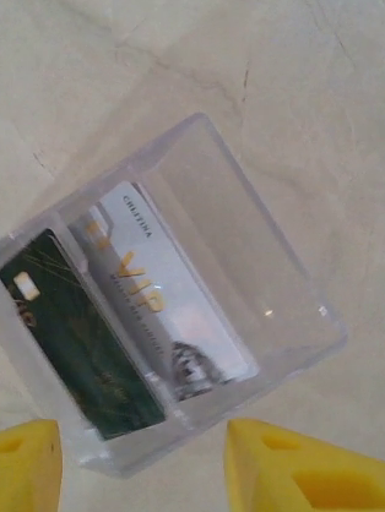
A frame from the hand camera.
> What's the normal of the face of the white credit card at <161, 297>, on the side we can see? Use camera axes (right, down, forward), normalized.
x=-0.40, y=0.30, z=-0.86
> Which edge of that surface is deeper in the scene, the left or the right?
left
